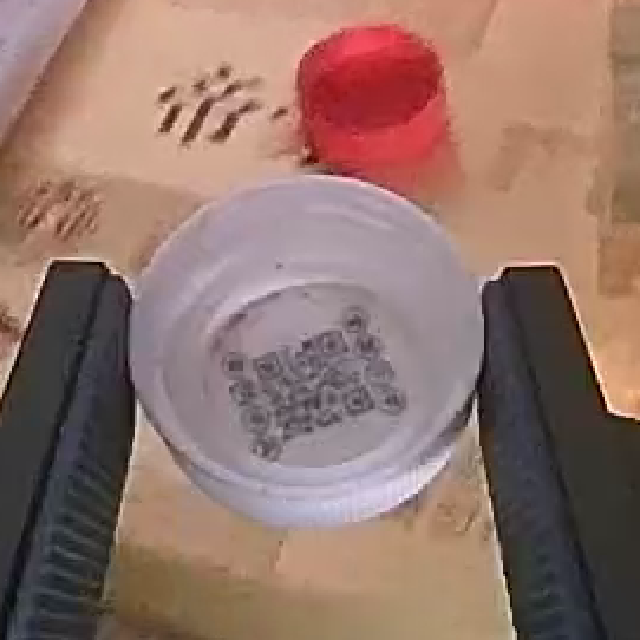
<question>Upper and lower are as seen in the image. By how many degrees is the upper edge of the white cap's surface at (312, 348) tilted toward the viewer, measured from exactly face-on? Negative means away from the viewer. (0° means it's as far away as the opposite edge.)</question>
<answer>-10</answer>
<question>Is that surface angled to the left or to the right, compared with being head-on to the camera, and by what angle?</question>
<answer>11 degrees left</answer>
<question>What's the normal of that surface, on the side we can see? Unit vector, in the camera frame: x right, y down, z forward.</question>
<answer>[-0.19, -0.19, -0.96]</answer>
